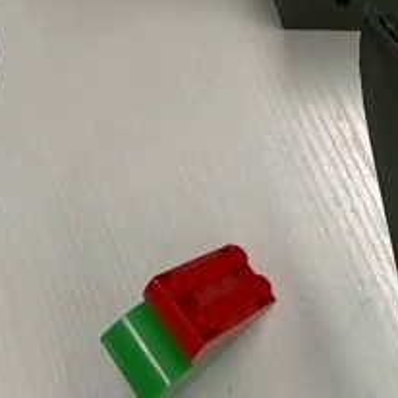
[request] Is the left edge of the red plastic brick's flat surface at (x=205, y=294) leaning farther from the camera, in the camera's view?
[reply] no
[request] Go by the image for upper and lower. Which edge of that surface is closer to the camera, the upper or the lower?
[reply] the lower edge
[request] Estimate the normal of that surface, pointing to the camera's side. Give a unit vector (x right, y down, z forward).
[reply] x=0.53, y=-0.63, z=-0.56
